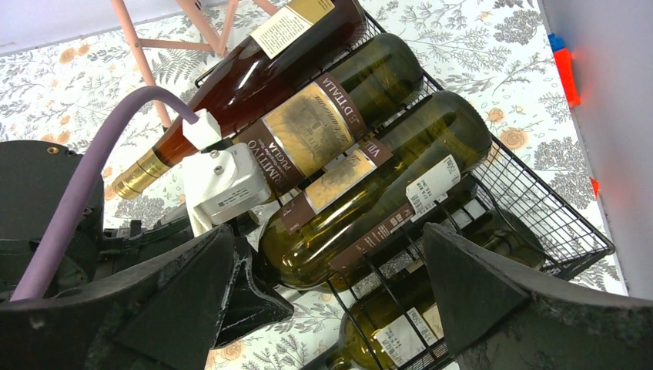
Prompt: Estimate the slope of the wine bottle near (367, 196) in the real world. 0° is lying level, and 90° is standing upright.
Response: 2 degrees

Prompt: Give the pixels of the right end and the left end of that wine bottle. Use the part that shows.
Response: (473, 108) and (267, 280)

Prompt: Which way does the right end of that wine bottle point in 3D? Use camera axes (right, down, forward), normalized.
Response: x=0.76, y=-0.64, z=-0.01

